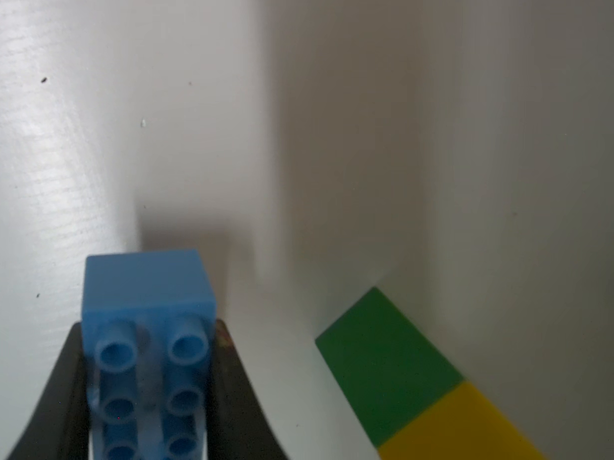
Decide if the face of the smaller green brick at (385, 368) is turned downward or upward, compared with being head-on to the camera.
Up.
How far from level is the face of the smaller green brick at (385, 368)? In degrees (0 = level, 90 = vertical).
88 deg.
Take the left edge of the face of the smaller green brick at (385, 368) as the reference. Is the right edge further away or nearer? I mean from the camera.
Nearer.
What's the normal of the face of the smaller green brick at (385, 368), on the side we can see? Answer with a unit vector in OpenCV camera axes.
[-0.58, -0.59, -0.57]
